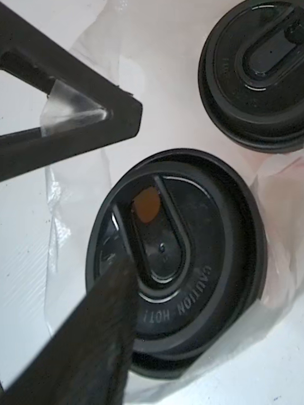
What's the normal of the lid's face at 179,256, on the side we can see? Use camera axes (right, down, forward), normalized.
x=-0.41, y=-0.22, z=-0.89

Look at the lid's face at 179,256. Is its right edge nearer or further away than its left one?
Nearer.

